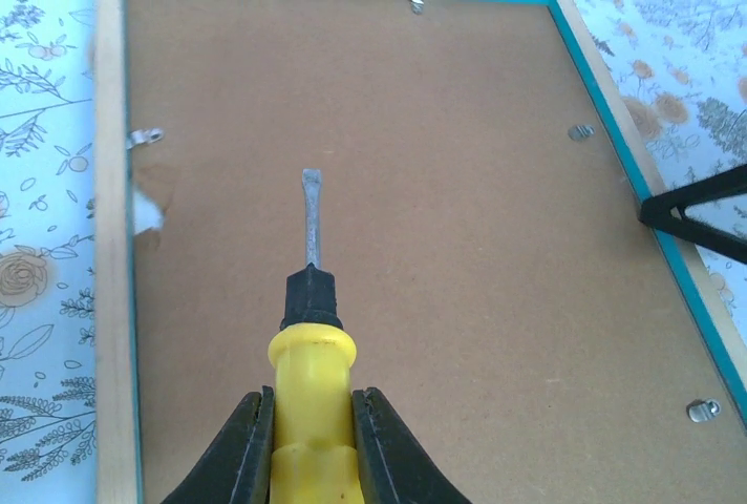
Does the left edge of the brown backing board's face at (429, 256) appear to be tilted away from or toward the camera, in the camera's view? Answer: Toward the camera
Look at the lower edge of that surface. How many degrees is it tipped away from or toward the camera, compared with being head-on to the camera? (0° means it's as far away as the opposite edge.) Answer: 24 deg toward the camera
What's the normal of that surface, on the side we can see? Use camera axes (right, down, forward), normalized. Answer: (0.36, -0.37, -0.86)
